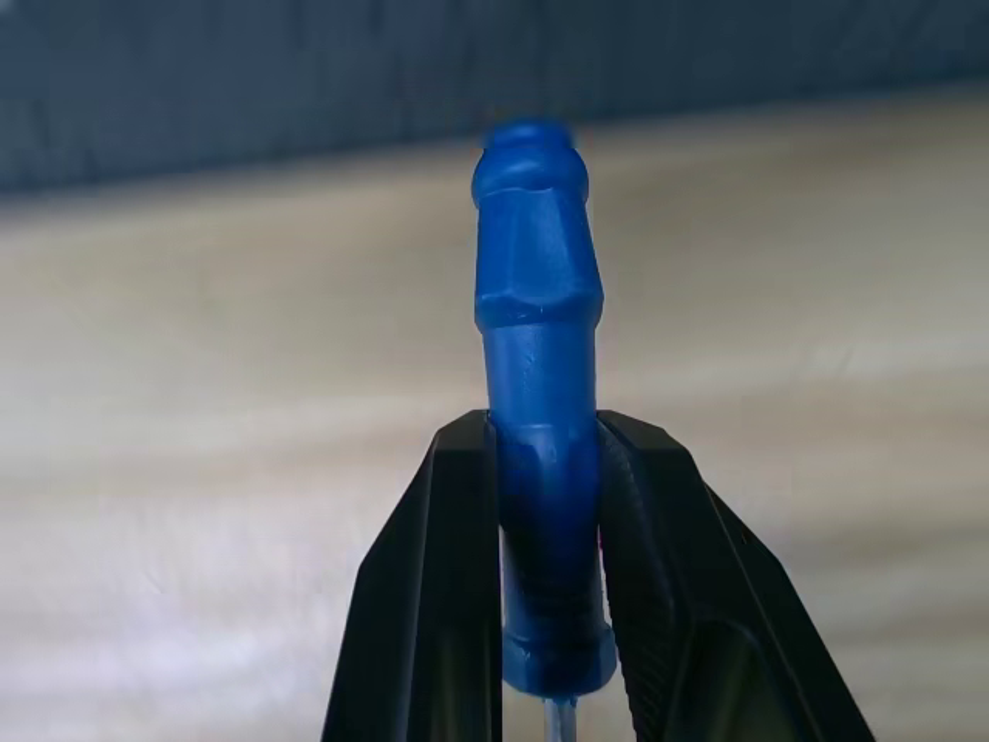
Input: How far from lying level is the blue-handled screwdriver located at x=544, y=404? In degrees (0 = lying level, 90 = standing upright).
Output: 17 deg
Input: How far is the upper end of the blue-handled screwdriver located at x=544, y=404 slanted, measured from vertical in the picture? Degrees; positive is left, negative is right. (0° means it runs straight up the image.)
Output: 3
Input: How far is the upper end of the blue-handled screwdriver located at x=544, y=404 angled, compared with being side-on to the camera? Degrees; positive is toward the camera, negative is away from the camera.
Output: -3
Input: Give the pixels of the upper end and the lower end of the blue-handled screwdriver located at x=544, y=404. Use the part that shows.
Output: x=531, y=123 and x=557, y=698
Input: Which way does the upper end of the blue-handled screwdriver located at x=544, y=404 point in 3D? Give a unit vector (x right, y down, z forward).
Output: (-0.04, -0.99, 0.10)
